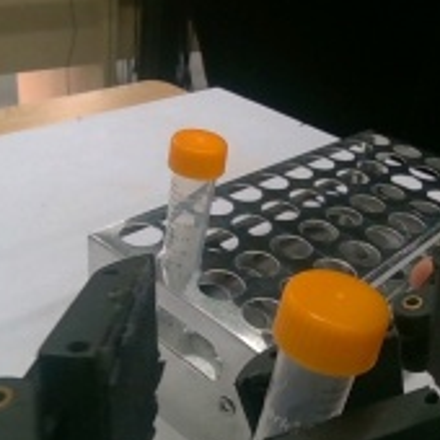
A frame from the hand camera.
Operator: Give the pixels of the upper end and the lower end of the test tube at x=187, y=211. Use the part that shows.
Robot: x=202, y=129 and x=174, y=290
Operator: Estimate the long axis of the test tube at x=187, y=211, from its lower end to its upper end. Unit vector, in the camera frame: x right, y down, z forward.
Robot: x=0.19, y=-0.84, z=-0.51
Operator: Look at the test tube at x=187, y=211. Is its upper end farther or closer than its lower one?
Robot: closer
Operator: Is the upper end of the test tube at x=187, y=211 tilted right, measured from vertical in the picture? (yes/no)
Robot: yes
